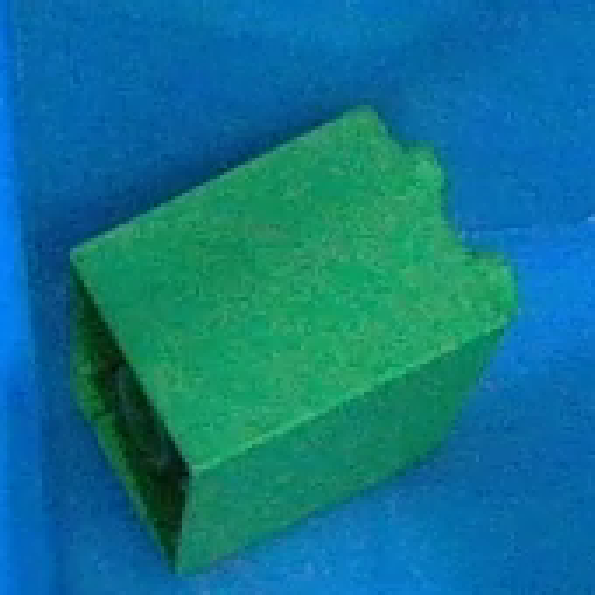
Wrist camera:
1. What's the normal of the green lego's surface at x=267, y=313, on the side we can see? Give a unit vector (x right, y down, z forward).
x=0.12, y=-0.57, z=-0.81
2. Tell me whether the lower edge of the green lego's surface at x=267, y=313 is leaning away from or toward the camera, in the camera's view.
Toward the camera
